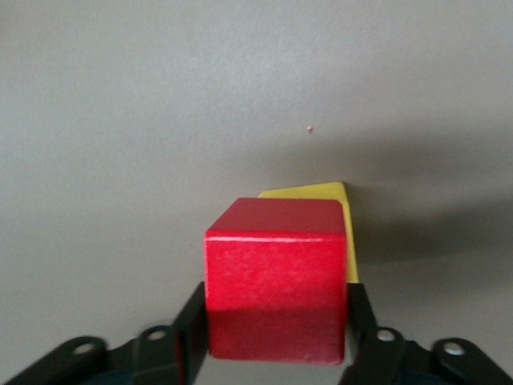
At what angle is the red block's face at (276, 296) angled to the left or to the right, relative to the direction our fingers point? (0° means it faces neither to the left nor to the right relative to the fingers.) To the left by 3°.
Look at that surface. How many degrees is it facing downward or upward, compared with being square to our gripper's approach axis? Downward by 5°.
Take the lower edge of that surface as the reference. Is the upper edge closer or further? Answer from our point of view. Closer.
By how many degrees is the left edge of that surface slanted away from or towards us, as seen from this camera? Away from us by 8°.
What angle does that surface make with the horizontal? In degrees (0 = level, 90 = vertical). 0°.
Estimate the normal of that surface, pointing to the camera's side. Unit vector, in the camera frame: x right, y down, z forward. x=-0.18, y=0.24, z=-0.95
